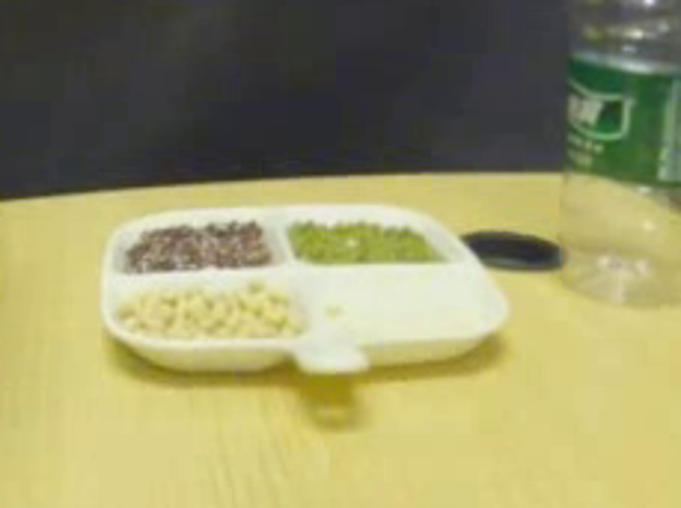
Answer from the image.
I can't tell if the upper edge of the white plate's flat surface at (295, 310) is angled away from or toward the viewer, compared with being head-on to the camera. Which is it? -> Away
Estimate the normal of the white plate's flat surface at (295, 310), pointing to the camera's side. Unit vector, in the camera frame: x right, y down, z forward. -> (0.01, -0.92, -0.40)
